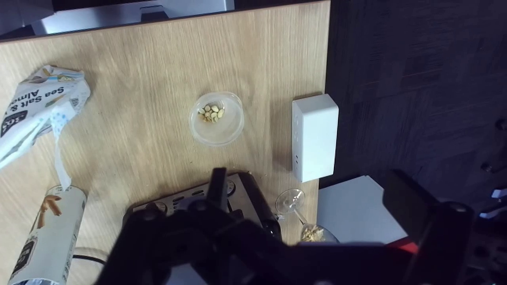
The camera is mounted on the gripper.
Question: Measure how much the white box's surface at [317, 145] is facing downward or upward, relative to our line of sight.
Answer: Down by 35°.

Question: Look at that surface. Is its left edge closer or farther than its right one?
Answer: Closer.

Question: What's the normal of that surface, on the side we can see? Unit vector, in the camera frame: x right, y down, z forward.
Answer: x=0.24, y=0.52, z=-0.82

